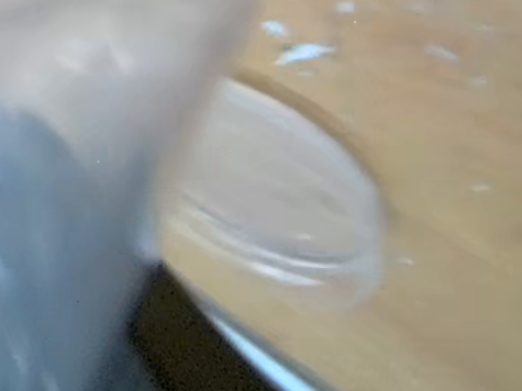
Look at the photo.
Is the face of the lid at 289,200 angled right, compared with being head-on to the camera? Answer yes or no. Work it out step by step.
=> Normal (right, down, forward): x=-0.30, y=0.79, z=-0.53
Result: No.
